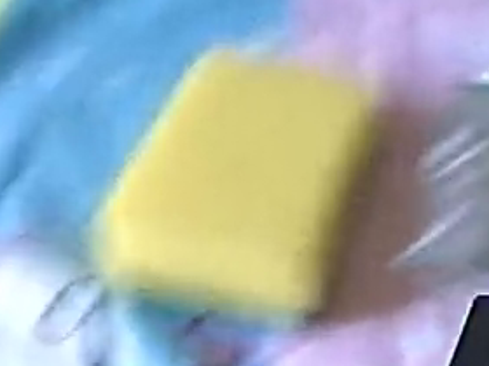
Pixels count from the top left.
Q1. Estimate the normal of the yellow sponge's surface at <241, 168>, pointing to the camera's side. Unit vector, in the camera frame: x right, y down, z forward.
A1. x=-0.05, y=-0.72, z=-0.69

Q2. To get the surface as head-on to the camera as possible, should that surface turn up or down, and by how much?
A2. Turn it down by 47 deg.

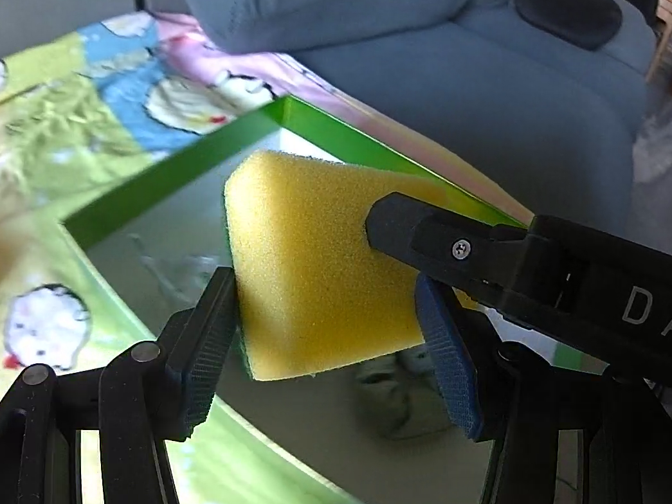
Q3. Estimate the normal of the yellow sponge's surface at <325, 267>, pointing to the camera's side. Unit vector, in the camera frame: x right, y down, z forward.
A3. x=0.54, y=-0.05, z=-0.84

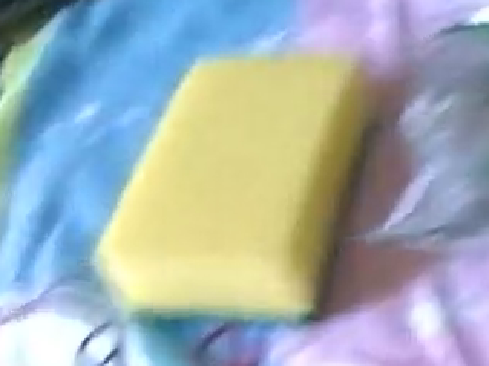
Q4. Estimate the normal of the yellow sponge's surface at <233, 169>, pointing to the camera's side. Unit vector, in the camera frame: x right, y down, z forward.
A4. x=-0.31, y=-0.68, z=-0.66

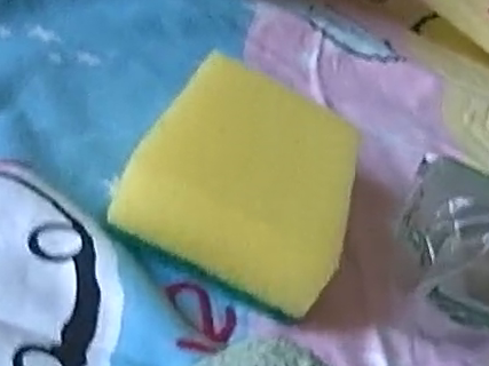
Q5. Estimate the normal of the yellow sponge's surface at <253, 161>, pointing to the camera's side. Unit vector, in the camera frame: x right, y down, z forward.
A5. x=0.43, y=-0.71, z=-0.56

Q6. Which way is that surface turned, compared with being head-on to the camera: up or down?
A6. Up.

